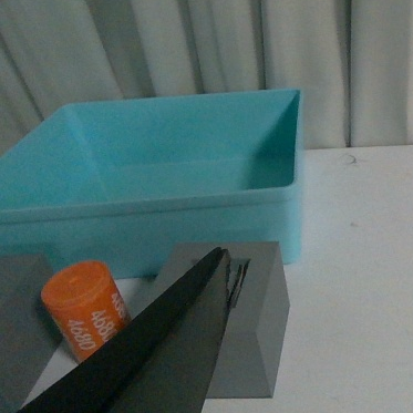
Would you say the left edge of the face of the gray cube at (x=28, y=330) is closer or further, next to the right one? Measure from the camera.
closer
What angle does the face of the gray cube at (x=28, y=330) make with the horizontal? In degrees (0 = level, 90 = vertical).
90°
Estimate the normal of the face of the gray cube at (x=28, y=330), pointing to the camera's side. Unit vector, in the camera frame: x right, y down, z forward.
[0.95, -0.01, -0.32]
